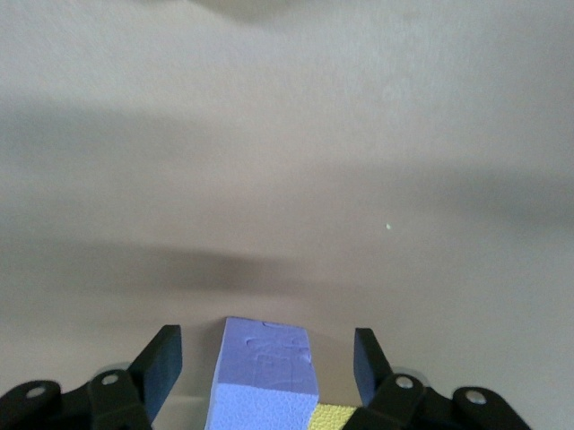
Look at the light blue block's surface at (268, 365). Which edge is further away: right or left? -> right
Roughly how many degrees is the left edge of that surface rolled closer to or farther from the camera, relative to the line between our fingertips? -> closer by 13 degrees
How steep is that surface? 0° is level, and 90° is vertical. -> 86 degrees
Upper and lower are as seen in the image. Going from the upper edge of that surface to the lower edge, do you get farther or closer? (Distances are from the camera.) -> closer
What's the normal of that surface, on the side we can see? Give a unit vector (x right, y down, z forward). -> x=0.21, y=-0.95, z=-0.23
